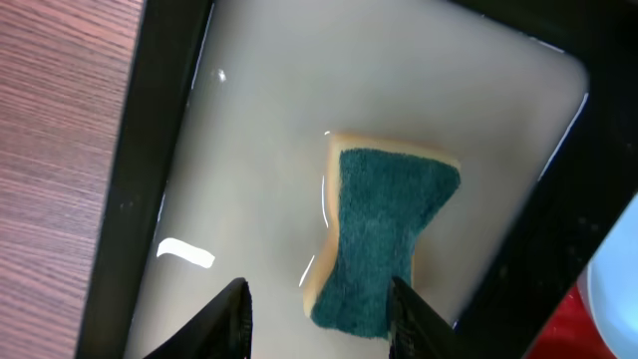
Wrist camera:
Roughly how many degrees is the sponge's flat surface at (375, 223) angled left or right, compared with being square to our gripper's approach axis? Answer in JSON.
{"direction": "left", "degrees": 1}
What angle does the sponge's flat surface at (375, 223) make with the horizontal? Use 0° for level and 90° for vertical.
1°
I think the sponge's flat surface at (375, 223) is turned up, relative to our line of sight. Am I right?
no
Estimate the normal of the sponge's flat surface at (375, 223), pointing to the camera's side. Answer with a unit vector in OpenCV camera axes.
[-0.03, 0.25, -0.97]
